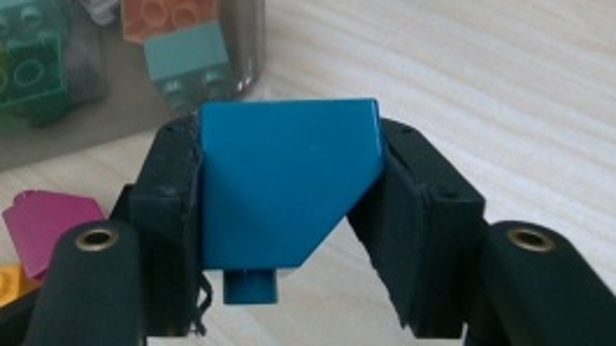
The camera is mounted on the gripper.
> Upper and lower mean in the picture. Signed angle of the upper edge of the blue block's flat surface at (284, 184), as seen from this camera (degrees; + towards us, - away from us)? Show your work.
Normal (right, down, forward): x=0.10, y=-0.11, z=-0.99
Result: -5
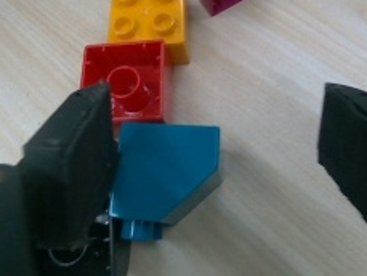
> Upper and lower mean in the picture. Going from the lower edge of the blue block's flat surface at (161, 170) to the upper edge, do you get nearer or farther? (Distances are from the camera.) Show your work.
Normal (right, down, forward): x=-0.14, y=-0.26, z=-0.96
Result: farther
